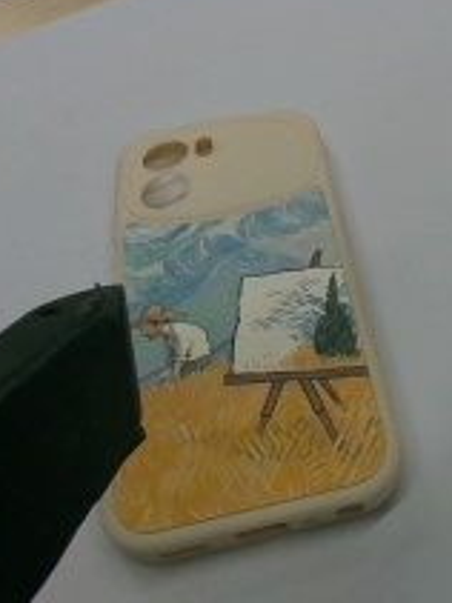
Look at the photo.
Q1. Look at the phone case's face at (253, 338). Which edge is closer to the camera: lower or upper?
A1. lower

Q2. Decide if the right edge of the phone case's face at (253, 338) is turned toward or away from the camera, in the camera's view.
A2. toward

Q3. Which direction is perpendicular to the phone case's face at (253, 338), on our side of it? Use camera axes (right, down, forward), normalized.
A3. [-0.23, -0.61, -0.76]

